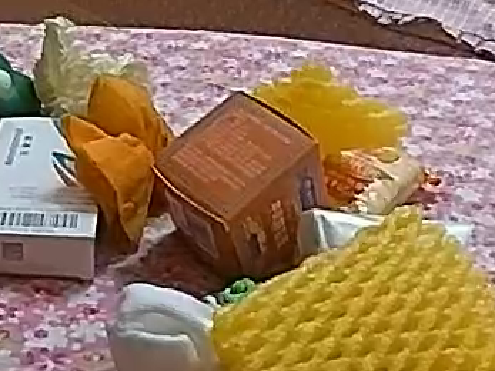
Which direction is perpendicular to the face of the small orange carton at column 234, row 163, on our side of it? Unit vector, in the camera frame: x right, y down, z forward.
[-0.18, -0.61, -0.77]
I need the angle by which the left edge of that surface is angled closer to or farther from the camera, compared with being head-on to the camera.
15 degrees farther from the camera
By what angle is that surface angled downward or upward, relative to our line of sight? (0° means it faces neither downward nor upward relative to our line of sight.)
40 degrees upward
